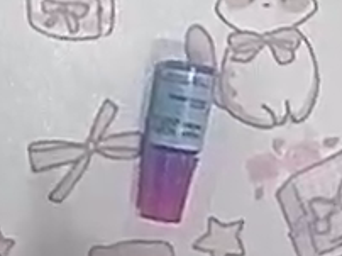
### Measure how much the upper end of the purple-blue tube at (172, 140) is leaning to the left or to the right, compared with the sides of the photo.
10° right.

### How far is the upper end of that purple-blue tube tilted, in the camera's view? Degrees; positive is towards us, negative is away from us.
6

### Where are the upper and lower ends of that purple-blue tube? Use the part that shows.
(185, 58) and (157, 222)

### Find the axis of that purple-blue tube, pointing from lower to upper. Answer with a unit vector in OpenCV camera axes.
(0.16, -0.98, -0.10)

